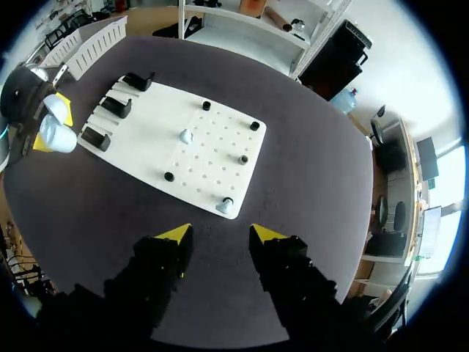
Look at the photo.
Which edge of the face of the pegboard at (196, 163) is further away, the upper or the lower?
upper
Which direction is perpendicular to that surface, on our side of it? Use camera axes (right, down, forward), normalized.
[0.24, -0.20, -0.95]
